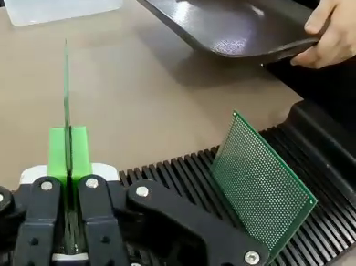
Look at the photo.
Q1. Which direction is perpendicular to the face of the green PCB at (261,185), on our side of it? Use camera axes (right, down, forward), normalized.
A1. [-0.88, 0.05, -0.48]

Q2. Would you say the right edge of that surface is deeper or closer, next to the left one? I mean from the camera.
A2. Closer

